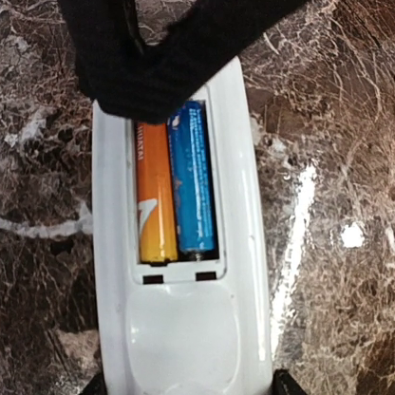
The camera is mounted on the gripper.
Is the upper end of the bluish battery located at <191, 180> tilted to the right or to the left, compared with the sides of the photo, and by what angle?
To the left by 5 deg
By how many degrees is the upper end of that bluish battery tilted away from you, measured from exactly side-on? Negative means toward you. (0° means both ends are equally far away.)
15
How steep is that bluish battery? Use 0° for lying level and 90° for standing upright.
2 deg
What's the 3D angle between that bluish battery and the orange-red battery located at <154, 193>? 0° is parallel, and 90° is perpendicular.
2 deg
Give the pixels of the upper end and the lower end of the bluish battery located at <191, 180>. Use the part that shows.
<185, 101> and <197, 258>
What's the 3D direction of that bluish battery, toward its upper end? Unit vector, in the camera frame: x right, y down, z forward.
x=-0.08, y=-0.98, z=0.19
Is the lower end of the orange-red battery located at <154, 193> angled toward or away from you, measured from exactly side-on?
Toward me
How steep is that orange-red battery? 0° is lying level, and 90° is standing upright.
0 deg
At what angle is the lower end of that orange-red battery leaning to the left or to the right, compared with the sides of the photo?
To the right by 5 deg
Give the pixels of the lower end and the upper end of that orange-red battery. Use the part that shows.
<160, 262> and <149, 123>
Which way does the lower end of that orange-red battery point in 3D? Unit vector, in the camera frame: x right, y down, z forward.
x=0.11, y=0.97, z=-0.21
